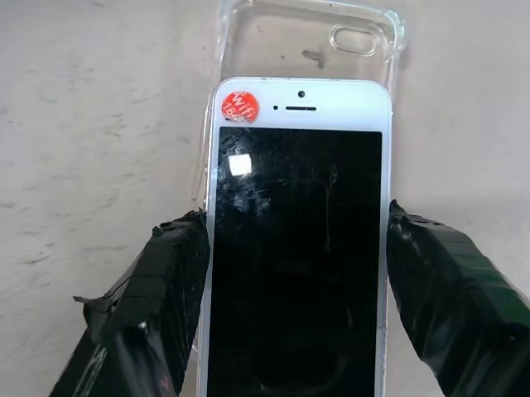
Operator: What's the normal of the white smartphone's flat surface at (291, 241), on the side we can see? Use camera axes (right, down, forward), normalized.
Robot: x=-0.01, y=-0.05, z=-1.00
